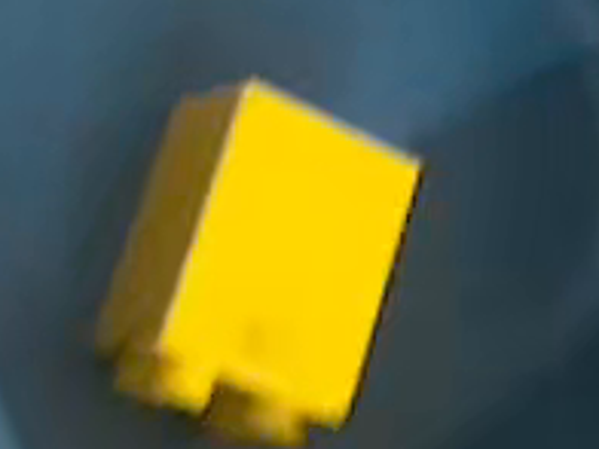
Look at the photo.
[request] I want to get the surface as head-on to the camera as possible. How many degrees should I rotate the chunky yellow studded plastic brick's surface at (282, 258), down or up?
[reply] Turn it down by 2 degrees
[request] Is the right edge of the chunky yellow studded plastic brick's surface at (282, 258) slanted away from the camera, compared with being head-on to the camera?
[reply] Yes
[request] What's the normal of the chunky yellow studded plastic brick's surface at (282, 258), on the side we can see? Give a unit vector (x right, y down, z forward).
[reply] (0.42, -0.05, -0.91)
